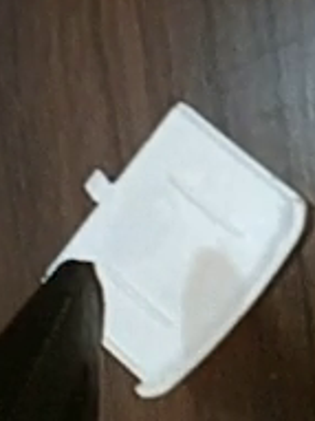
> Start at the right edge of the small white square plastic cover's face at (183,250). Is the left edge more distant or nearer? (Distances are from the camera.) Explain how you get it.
Normal (right, down, forward): x=-0.39, y=0.06, z=-0.92
Result: More distant
